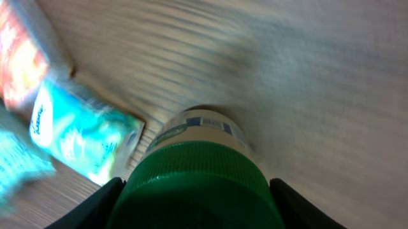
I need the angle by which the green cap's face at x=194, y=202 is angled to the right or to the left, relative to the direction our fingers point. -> to the left by 1 degree
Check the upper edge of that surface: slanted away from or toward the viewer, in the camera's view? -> toward the viewer
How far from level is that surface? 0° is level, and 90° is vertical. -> 8 degrees
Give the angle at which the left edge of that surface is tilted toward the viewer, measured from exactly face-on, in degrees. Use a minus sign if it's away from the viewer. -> -4
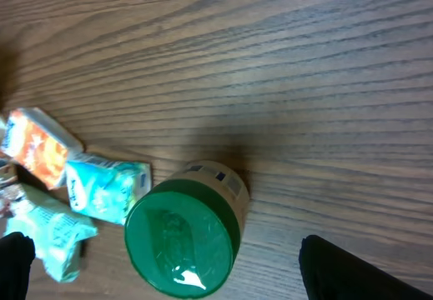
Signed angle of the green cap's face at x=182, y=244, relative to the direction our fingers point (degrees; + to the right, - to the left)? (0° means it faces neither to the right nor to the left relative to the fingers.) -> -22
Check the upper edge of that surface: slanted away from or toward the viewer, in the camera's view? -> toward the viewer
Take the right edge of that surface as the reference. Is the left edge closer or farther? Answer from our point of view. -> farther
